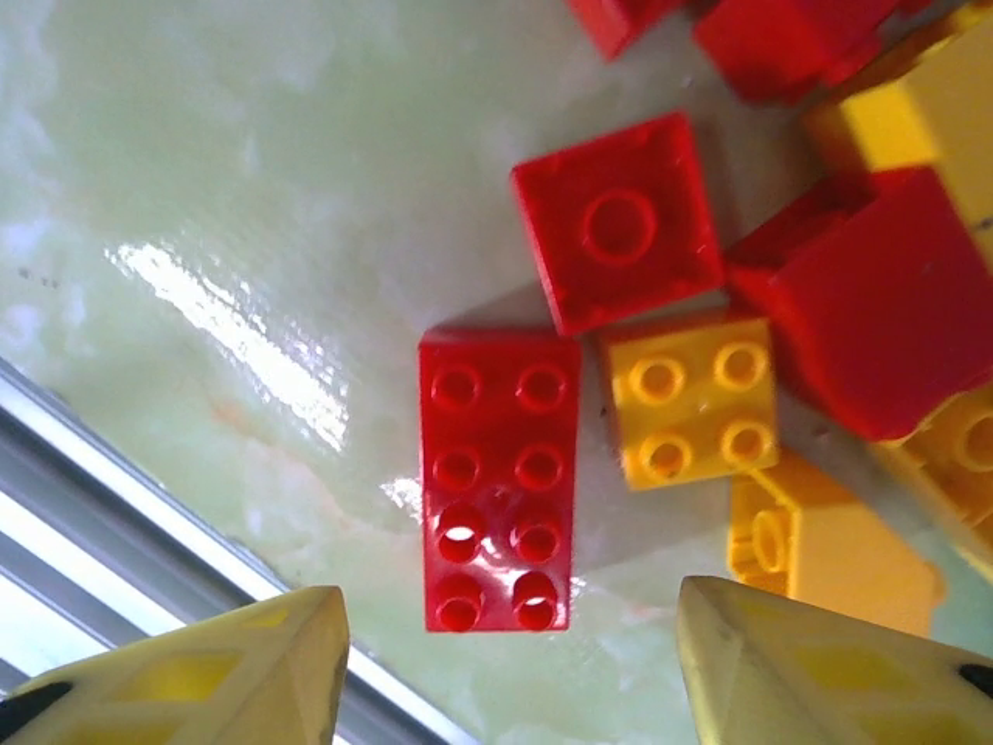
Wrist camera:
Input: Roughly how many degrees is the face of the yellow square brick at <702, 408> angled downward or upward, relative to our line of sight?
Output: downward by 13 deg
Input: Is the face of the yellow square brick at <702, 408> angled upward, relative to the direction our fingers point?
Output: yep
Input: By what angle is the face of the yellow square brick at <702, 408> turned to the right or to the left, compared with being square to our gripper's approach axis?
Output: to the right by 1 deg
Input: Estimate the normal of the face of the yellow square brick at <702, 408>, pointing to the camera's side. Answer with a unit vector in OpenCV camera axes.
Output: x=0.00, y=0.16, z=-0.99
